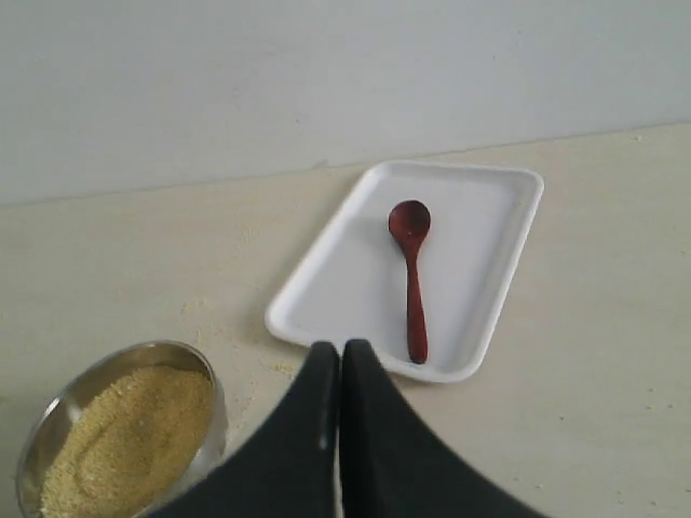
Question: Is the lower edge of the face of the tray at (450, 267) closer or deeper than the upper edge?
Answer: Closer.

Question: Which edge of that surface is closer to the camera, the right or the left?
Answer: The right edge.

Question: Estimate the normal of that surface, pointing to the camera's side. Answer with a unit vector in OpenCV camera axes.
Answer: [-0.24, -0.72, -0.65]

